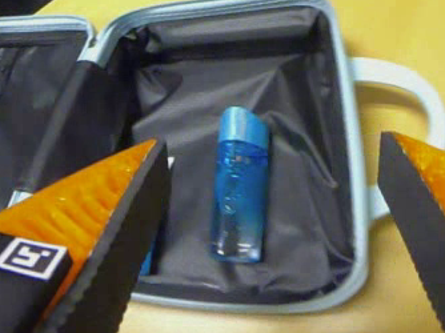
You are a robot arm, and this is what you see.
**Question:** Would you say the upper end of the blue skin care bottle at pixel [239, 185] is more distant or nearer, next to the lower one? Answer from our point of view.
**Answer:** More distant

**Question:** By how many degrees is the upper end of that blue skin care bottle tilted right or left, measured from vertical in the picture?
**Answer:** 3 deg right

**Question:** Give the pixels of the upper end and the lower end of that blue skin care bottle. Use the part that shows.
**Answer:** [244, 107] and [236, 262]

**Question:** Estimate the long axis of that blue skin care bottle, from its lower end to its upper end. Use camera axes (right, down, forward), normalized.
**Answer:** x=0.07, y=-0.95, z=0.30

